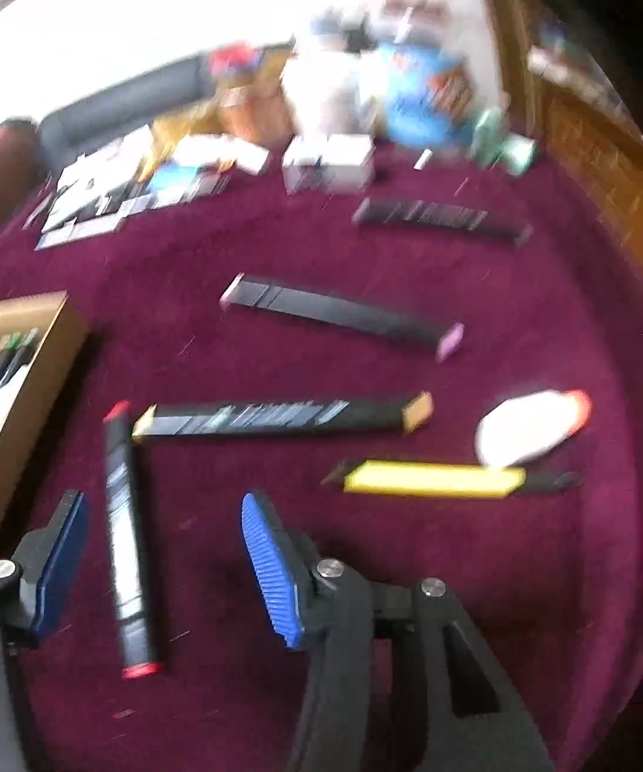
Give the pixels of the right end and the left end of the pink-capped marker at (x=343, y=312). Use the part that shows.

(x=460, y=346) and (x=221, y=287)

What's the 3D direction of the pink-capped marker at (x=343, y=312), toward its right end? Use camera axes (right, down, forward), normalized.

x=0.92, y=0.29, z=-0.25

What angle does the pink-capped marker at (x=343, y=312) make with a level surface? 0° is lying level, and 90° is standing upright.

2 degrees.

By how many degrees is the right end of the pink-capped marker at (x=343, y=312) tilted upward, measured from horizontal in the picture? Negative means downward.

-14

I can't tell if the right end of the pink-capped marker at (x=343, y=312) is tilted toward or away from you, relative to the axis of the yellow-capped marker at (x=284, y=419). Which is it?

Toward me.

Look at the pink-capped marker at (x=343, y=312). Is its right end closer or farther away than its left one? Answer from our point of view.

Closer.

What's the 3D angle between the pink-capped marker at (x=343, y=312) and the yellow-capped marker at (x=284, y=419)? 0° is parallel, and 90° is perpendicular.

25 degrees.

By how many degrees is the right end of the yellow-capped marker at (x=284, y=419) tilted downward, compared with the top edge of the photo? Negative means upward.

-2

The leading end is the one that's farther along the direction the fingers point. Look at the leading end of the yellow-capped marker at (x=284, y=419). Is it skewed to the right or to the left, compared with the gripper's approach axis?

To the left.

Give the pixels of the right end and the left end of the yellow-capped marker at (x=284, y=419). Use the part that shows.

(x=433, y=412) and (x=132, y=423)

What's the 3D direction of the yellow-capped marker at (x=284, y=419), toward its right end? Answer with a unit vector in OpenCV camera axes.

x=1.00, y=-0.06, z=-0.01

